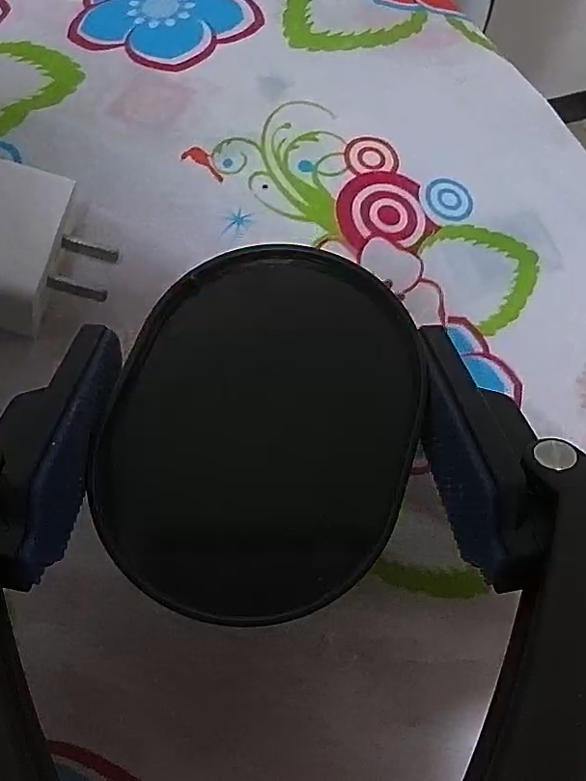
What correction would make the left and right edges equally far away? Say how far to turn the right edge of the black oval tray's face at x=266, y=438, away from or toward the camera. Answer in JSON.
{"turn": "away", "degrees": 2}
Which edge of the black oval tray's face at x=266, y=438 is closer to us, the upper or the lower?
Lower
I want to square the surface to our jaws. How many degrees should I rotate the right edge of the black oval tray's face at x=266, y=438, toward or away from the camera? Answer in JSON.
{"turn": "away", "degrees": 3}
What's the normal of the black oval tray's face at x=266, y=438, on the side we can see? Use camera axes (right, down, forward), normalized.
x=0.00, y=-0.30, z=-0.95
